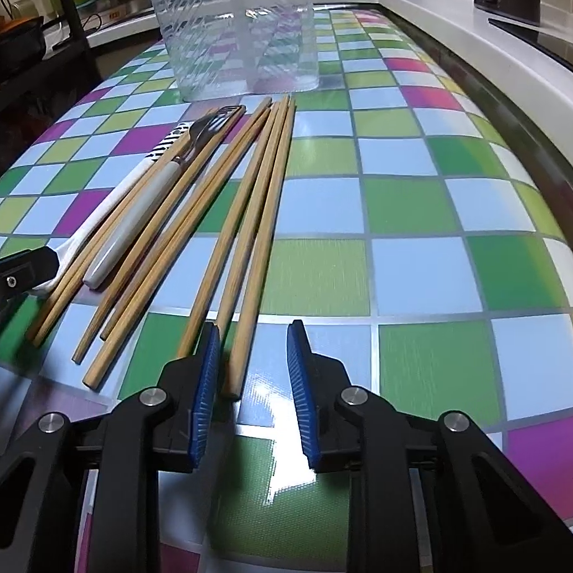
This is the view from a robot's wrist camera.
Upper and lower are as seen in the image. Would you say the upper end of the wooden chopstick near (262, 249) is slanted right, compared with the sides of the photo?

yes

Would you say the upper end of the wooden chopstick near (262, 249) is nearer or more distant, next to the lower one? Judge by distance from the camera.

more distant

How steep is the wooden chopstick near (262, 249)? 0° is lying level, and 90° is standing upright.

0°

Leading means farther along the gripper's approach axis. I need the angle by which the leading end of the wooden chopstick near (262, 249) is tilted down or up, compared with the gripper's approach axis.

35° up

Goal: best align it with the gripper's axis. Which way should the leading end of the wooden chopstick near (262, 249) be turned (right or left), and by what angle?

turn it 12° left

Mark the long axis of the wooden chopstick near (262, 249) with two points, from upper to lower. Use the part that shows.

(293, 99) and (230, 398)

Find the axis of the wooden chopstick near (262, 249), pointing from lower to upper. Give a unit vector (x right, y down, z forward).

(0.12, -0.81, 0.57)

